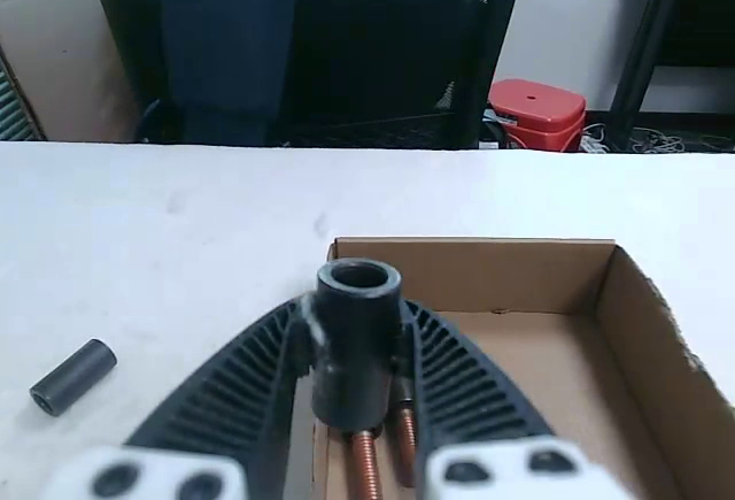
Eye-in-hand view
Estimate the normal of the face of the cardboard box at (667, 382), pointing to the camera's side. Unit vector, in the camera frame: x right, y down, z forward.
[-0.99, -0.07, -0.08]
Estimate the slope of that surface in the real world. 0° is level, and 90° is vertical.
84 deg.
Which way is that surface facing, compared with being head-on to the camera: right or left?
Left.
